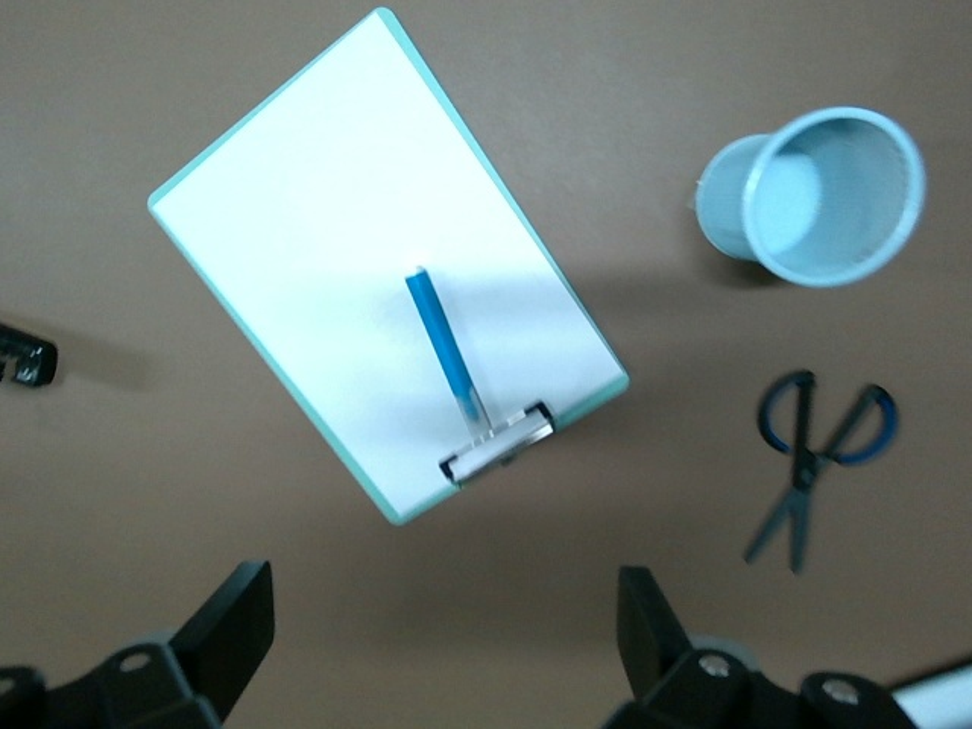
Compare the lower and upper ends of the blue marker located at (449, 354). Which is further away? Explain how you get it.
Ends: upper (414, 271); lower (483, 437)
Axis, lower to upper (right, down, forward): [-0.36, -0.89, -0.29]
Result: the lower end
